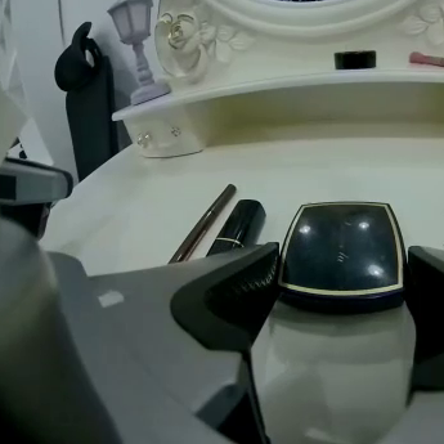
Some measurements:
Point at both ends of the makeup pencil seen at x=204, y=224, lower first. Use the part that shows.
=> x=174, y=267 and x=234, y=185
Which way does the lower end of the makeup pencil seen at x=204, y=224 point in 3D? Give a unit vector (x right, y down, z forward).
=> [-0.51, 0.75, -0.42]
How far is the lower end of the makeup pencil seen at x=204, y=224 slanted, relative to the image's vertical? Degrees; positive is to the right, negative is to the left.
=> -36
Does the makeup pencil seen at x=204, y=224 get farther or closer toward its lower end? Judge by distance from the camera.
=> Closer.
